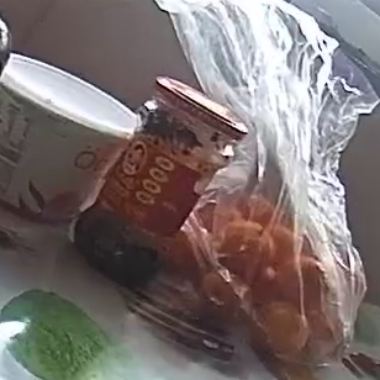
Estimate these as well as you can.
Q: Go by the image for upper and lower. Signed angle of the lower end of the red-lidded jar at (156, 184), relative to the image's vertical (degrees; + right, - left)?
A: -34
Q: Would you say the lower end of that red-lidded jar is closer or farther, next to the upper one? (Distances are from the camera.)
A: farther
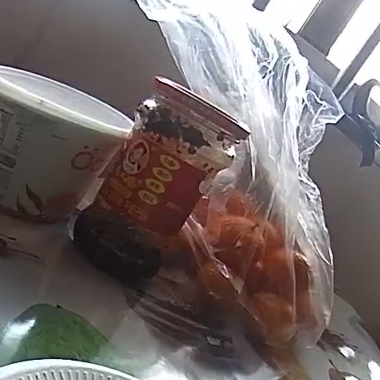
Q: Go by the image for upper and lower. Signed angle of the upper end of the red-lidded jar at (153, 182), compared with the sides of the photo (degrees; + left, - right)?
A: -31
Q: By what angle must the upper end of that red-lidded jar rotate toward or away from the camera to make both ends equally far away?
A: turn it 14° away from the camera
